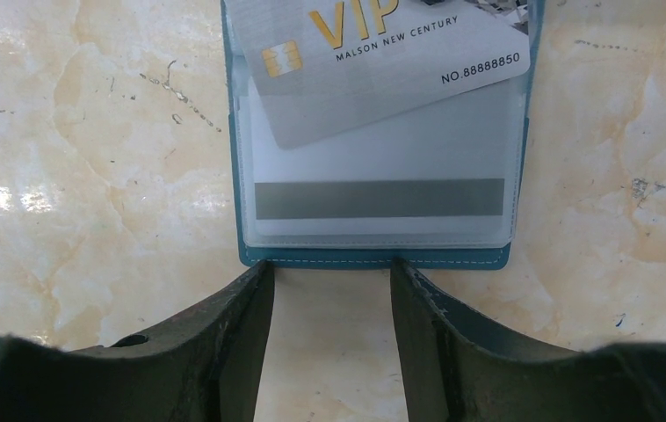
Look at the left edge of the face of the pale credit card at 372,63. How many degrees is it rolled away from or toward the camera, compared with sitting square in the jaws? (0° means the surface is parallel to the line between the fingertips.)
0 degrees
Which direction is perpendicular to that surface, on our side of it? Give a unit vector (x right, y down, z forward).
(-0.01, 0.27, -0.96)
